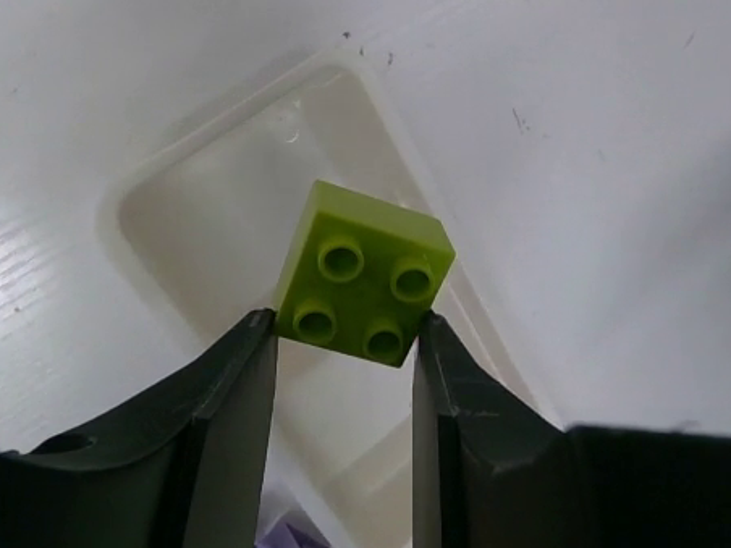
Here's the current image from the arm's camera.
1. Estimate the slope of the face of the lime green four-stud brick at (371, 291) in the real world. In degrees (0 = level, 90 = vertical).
30°
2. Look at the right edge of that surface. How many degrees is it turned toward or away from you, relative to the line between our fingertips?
toward by 1°
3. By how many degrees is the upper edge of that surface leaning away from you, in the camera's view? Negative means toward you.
-26
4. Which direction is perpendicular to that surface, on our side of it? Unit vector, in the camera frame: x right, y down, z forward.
(-0.01, 0.42, -0.91)
